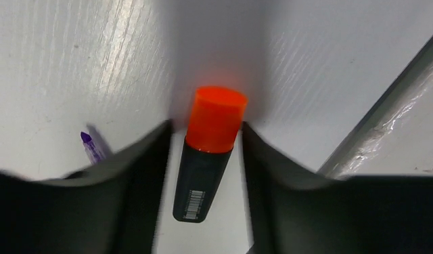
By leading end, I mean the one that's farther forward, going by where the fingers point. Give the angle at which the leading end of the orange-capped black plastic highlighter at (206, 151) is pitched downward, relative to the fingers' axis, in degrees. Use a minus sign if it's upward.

-70

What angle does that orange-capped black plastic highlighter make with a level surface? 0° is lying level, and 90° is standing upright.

1°

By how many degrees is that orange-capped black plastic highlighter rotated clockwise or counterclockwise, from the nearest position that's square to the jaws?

CW by 12°

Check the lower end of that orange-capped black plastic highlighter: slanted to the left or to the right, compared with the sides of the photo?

Left

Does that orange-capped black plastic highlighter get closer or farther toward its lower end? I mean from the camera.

Farther

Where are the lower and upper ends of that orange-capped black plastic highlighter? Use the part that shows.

(188, 223) and (222, 87)

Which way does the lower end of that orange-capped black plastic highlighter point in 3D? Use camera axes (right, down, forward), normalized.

(-0.20, 0.77, 0.60)

